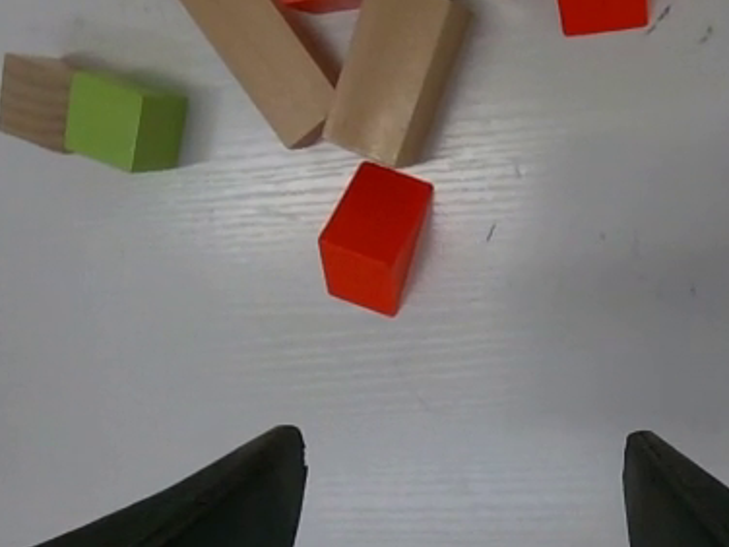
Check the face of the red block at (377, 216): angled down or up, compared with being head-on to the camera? up
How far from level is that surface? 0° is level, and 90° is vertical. 46°
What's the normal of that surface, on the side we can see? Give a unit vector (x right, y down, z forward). x=-0.05, y=-0.52, z=-0.85
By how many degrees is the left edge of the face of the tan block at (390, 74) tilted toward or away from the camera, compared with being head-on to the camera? 18° away from the camera
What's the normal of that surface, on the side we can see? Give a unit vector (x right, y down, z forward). x=-0.34, y=0.20, z=-0.92
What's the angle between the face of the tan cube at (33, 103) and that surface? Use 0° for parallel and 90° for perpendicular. 0°
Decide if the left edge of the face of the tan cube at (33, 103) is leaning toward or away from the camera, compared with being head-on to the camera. away from the camera
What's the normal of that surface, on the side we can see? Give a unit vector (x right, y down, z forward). x=-0.35, y=0.19, z=-0.92
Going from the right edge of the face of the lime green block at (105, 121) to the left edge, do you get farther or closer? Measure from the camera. farther
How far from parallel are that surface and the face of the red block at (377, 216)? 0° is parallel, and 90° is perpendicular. 45°
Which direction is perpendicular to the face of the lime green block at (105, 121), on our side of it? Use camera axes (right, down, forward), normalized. x=-0.33, y=0.19, z=-0.92
